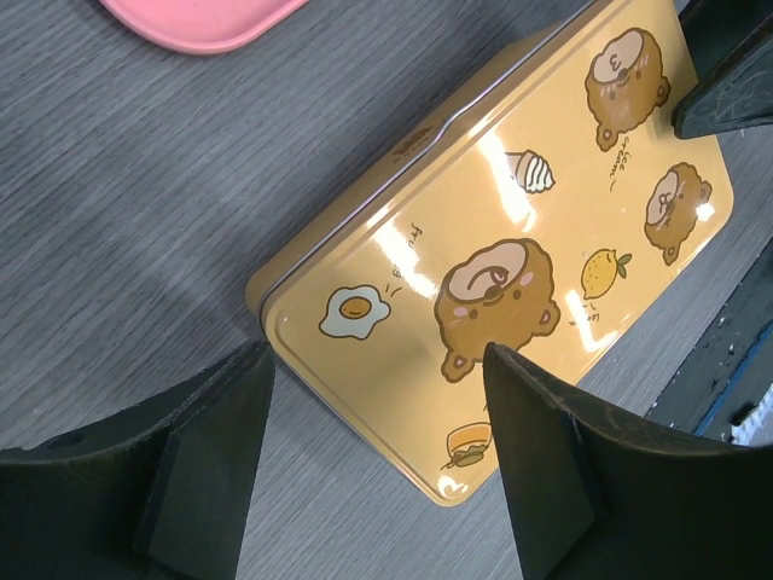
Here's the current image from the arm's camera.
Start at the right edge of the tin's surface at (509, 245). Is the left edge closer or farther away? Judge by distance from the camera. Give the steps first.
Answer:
Normal (right, down, forward): x=0.37, y=0.23, z=-0.90
Result: Closer.
